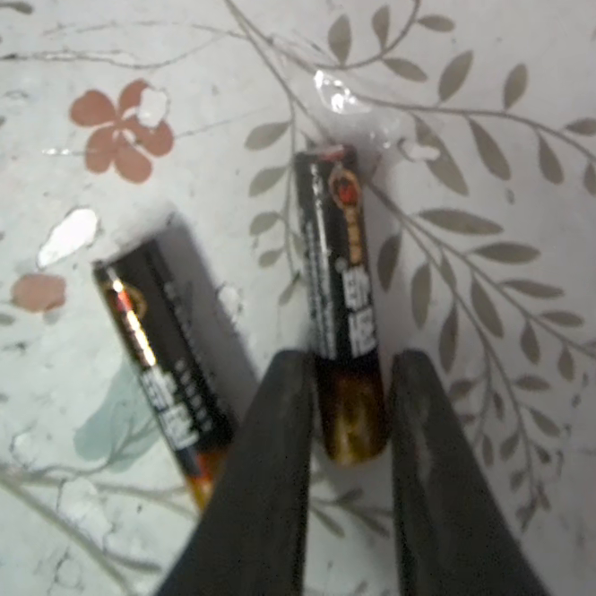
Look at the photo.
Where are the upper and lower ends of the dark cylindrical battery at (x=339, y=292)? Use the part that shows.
(x=323, y=147) and (x=358, y=463)
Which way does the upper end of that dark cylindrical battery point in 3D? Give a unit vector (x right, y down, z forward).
x=-0.13, y=-0.92, z=-0.36
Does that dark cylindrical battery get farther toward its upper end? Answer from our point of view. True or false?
False.
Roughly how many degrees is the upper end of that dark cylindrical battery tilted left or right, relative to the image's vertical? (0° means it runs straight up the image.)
Left by 6 deg.
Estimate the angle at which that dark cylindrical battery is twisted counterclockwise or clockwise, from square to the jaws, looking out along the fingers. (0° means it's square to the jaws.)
Counterclockwise by 7 deg.
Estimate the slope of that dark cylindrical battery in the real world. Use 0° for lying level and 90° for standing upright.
1 deg.
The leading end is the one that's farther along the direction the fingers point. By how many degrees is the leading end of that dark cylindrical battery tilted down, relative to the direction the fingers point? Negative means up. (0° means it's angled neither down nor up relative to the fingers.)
-64
